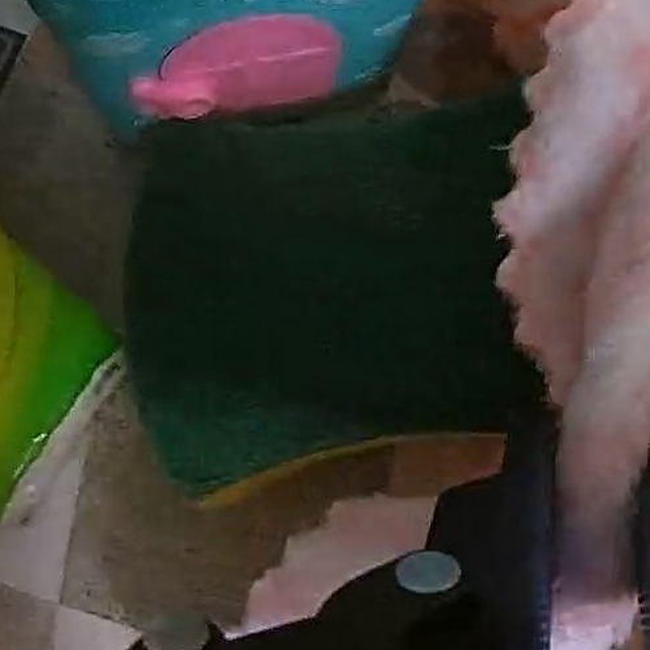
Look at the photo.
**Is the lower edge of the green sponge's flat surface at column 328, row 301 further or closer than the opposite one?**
closer

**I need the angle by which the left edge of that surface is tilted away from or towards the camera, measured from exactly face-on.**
2 degrees away from the camera

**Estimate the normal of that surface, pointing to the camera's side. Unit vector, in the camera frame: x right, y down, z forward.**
x=-0.04, y=-0.17, z=-0.98

